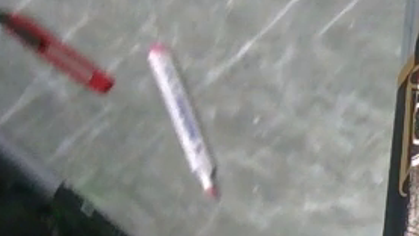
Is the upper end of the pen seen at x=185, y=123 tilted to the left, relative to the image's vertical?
Yes.
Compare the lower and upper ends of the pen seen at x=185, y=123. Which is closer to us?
Lower.
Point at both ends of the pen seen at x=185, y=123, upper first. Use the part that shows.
x=155, y=44 and x=214, y=198
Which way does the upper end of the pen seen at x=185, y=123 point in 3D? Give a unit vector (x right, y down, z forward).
(-0.27, -0.87, 0.41)
